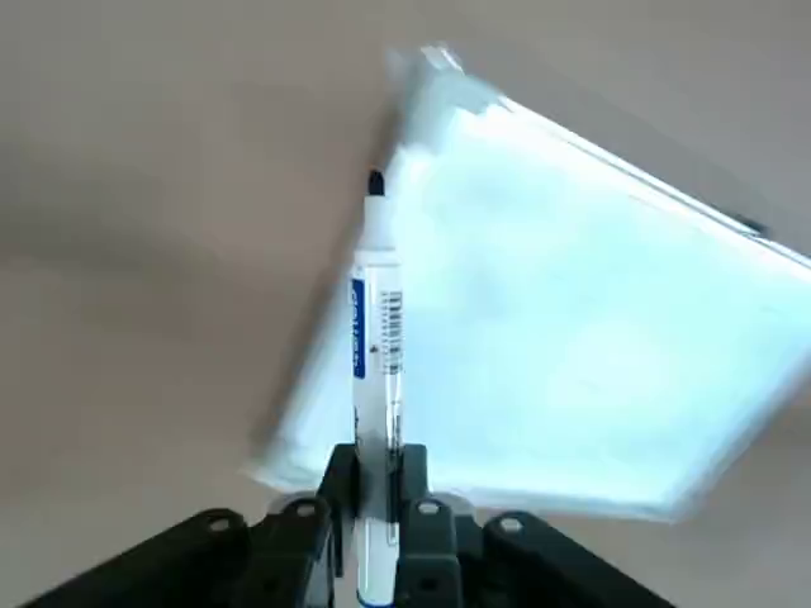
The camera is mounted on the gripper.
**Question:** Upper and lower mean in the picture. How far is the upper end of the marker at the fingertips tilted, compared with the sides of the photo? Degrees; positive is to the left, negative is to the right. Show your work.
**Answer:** Ends: upper (x=376, y=170); lower (x=377, y=607)
Result: 0

